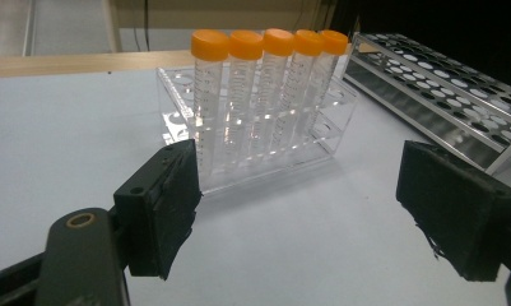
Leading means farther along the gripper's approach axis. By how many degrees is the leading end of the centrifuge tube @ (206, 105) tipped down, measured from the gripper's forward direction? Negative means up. 69
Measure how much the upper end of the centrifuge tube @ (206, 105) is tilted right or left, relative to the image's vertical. 3 degrees right
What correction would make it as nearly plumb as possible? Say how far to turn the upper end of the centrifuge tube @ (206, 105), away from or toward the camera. Turn it 2 degrees toward the camera
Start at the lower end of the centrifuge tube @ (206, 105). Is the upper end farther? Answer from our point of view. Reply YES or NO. NO
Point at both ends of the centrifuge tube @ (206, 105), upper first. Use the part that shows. (210, 29) and (203, 175)
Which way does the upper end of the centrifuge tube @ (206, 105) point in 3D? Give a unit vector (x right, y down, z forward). x=0.15, y=-0.77, z=-0.63
